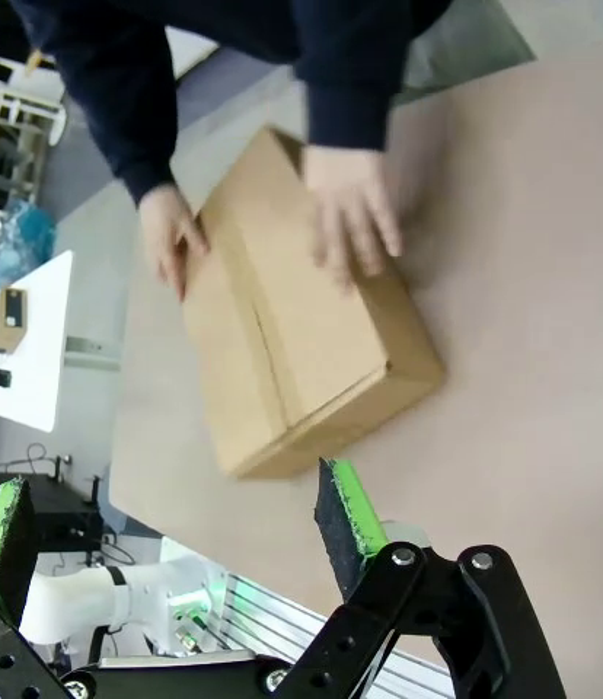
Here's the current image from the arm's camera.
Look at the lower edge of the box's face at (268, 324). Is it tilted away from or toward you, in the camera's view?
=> toward
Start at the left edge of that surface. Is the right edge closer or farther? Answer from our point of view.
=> closer
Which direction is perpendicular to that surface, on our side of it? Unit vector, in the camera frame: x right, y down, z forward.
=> (-0.71, -0.15, -0.69)
